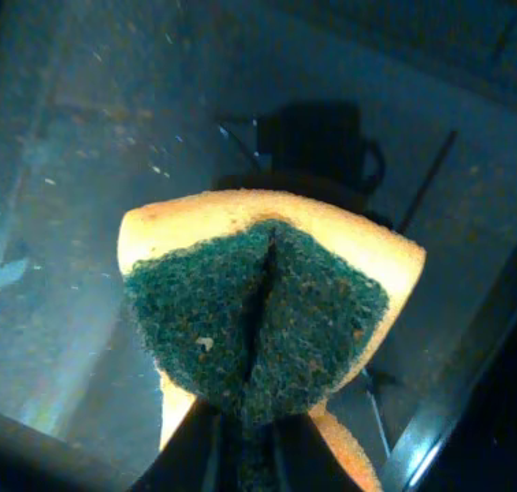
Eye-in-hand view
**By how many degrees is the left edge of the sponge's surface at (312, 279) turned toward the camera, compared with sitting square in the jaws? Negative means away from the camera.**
-1

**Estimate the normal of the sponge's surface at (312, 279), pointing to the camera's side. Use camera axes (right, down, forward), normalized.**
[0.02, -0.14, -0.99]

